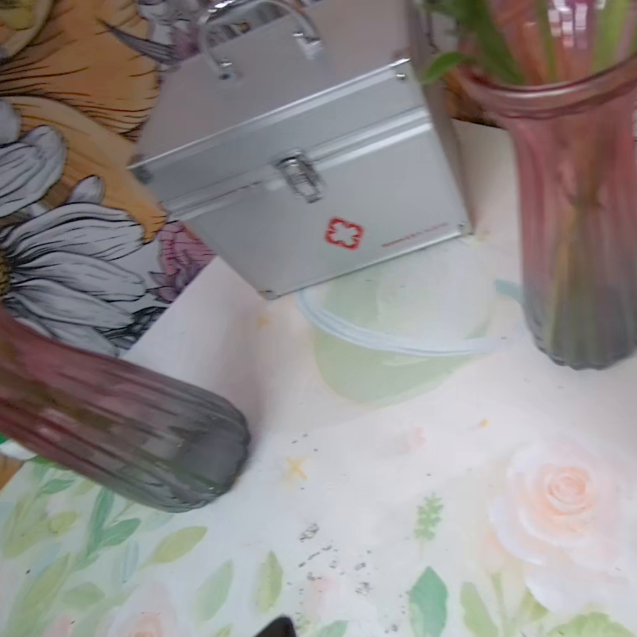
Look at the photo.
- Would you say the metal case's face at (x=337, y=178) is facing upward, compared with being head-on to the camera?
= No.
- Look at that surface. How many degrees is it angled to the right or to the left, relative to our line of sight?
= Left by 3 degrees.
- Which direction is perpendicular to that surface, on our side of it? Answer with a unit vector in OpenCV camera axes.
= x=-0.05, y=0.78, z=-0.62
